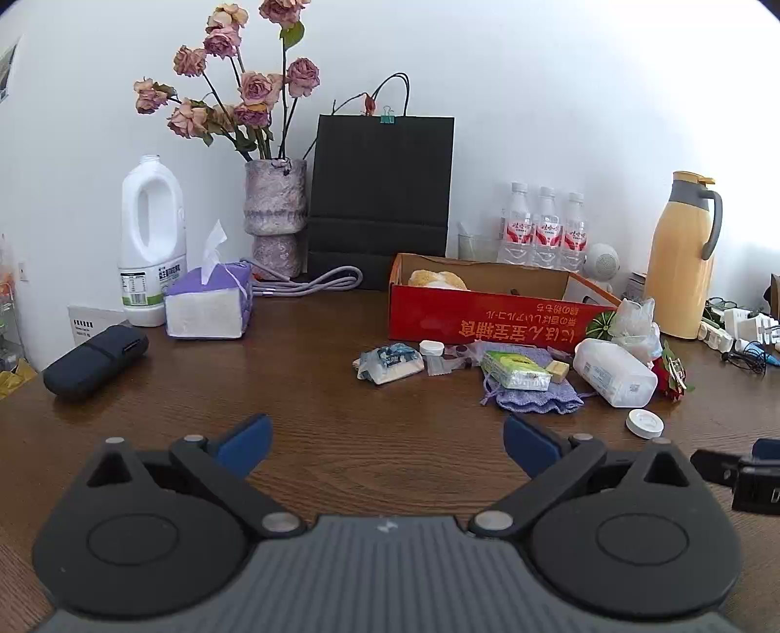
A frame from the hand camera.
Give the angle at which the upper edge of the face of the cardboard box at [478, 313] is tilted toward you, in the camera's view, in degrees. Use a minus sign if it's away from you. 21
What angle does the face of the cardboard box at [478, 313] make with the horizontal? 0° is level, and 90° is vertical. 88°
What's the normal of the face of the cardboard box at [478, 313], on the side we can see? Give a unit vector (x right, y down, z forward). [-0.06, 0.37, -0.93]
